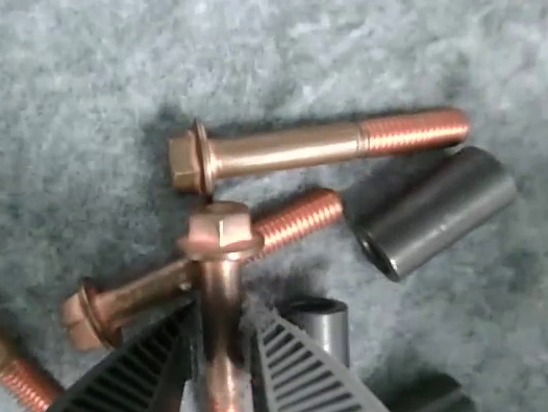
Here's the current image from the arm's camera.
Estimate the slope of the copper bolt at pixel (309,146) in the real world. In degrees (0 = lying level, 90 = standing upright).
4°.
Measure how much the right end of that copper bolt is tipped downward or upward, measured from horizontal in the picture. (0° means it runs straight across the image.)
9° up.
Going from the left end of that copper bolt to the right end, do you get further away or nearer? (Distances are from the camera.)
Further away.
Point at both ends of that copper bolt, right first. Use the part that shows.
(469,122) and (170,167)
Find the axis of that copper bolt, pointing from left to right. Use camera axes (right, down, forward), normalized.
x=0.96, y=-0.15, z=0.25
